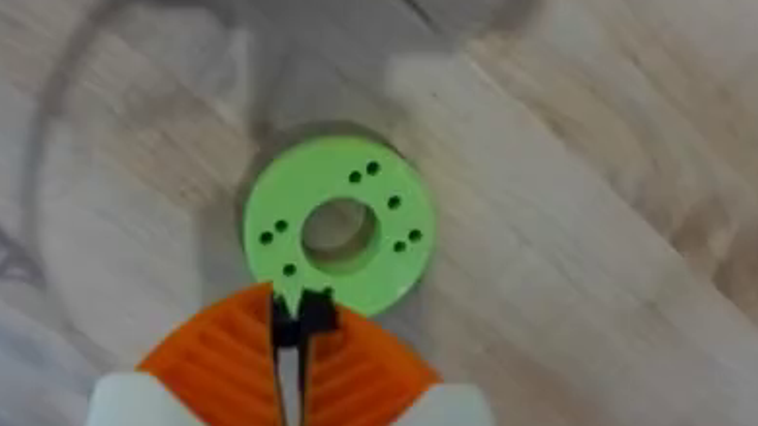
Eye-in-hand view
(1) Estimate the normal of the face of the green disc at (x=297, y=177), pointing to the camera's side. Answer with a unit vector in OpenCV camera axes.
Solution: (0.20, 0.27, -0.94)
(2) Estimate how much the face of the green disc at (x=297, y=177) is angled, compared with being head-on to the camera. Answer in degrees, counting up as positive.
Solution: -13
